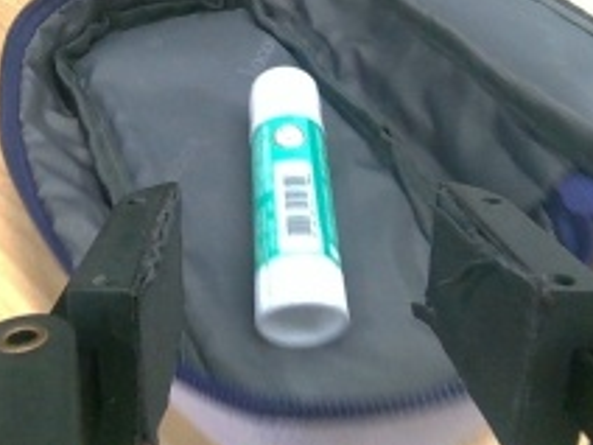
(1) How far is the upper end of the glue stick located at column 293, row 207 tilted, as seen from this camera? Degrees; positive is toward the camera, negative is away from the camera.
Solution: -41
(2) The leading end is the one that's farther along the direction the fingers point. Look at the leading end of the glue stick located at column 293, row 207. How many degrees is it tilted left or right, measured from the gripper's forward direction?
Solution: 3 degrees left
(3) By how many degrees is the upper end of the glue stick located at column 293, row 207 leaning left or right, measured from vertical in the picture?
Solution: 6 degrees left
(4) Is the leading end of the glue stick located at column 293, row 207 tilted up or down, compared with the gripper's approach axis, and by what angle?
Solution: 32 degrees up
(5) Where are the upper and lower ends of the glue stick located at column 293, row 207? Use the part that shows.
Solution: column 279, row 67 and column 308, row 348
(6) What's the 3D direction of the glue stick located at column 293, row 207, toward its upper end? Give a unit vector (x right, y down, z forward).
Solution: (-0.08, -0.80, 0.60)
